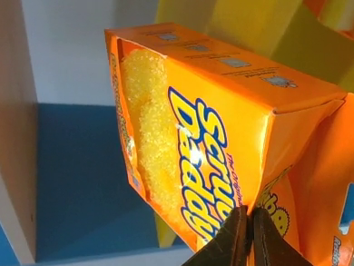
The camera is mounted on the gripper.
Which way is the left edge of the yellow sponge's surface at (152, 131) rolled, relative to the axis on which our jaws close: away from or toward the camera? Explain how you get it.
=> Normal (right, down, forward): [-0.84, 0.26, -0.48]
Line between the fingertips: [0.98, -0.01, -0.21]
Result: Away
